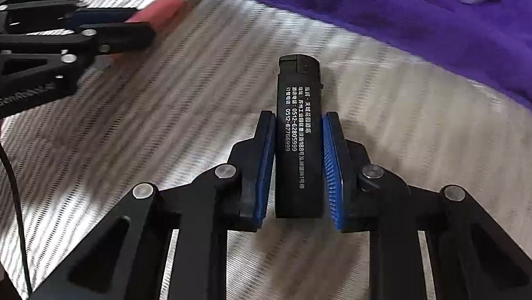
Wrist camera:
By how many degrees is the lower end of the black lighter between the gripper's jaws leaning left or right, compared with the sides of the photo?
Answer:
right by 1 deg
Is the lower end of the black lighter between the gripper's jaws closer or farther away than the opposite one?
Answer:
closer
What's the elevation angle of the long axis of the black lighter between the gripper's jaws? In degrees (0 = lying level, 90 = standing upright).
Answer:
3 deg
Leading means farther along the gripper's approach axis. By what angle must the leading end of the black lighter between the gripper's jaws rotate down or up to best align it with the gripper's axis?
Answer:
turn it down by 38 deg
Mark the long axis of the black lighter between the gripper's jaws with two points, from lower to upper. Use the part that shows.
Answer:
300,218 and 297,54
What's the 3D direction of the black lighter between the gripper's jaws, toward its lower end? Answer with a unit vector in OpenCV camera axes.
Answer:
x=-0.04, y=0.96, z=-0.28
